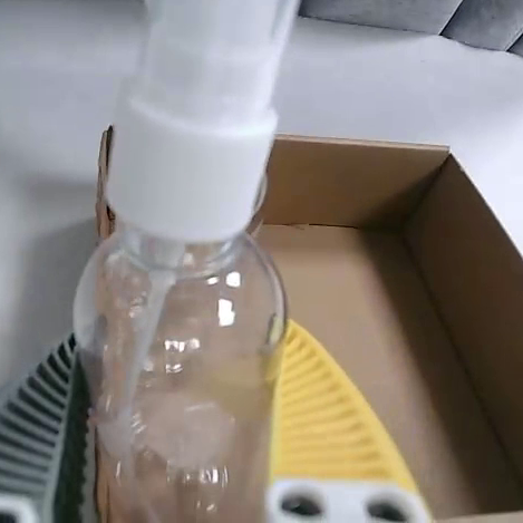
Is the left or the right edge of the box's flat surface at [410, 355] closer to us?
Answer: Left.
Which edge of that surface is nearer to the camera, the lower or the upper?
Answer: Lower.
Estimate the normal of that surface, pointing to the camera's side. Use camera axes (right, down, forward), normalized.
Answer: (0.24, -0.64, -0.73)
